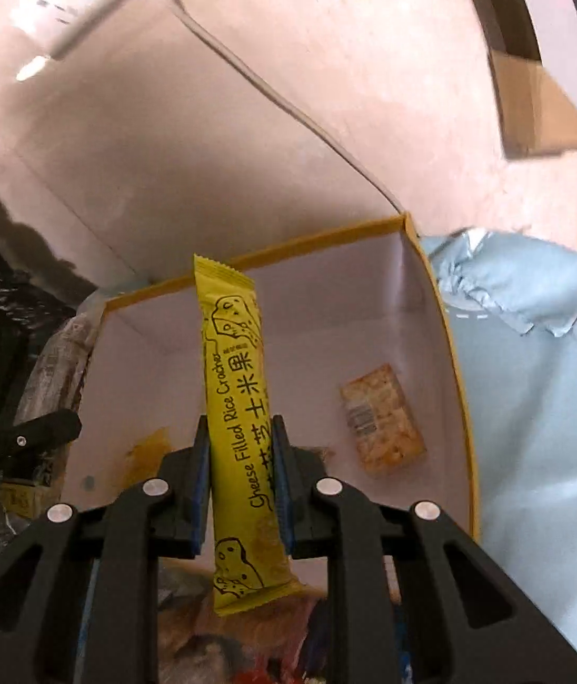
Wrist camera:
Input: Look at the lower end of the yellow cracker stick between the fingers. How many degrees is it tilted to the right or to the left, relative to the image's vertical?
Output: right by 5 degrees
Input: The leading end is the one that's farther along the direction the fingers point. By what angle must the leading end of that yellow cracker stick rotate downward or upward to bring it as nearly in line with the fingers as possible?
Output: turn it down by 49 degrees
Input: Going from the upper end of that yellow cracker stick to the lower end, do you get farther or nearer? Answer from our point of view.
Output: nearer
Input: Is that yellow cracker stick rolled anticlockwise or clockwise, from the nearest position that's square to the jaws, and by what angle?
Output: anticlockwise by 7 degrees
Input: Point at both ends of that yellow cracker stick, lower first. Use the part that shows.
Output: (259, 615) and (224, 252)
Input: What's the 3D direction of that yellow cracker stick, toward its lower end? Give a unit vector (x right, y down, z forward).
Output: x=0.16, y=0.89, z=-0.44
